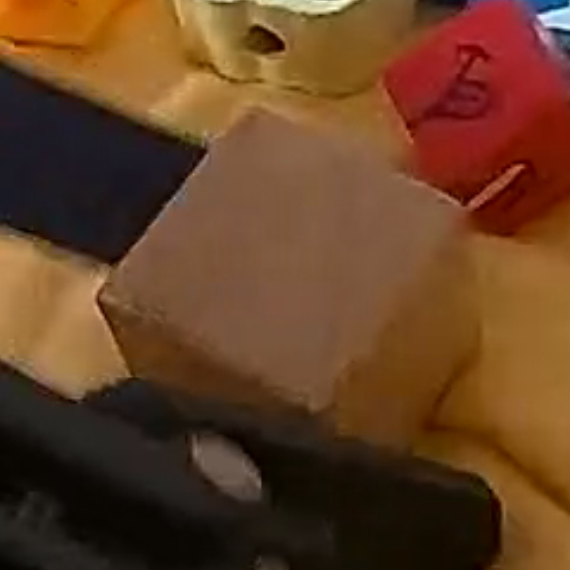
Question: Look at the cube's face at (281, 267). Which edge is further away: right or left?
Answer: Left.

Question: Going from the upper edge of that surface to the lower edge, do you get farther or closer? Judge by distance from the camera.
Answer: Closer.

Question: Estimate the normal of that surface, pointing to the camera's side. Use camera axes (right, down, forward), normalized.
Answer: [-0.16, -0.52, -0.84]

